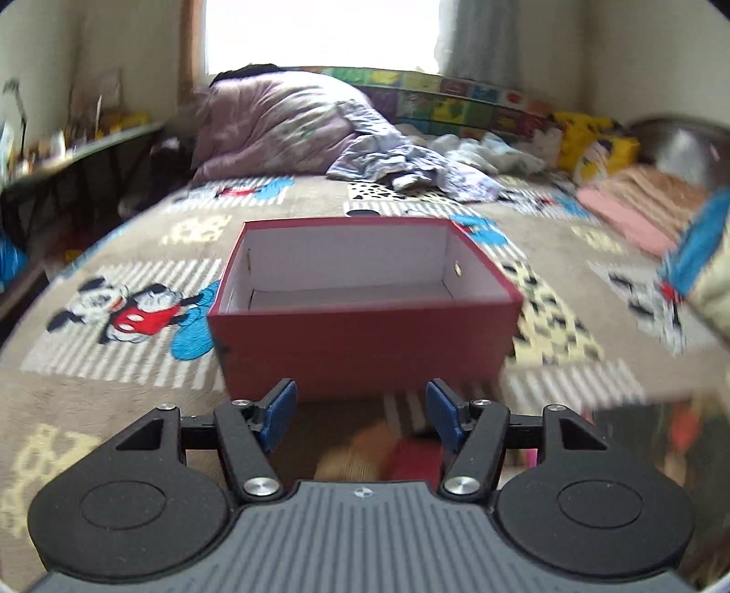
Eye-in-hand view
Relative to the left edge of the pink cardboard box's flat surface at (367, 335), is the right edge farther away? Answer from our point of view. Yes
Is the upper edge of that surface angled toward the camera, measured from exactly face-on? Yes
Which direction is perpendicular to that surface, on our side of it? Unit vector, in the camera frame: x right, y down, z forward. x=0.14, y=0.57, z=-0.81
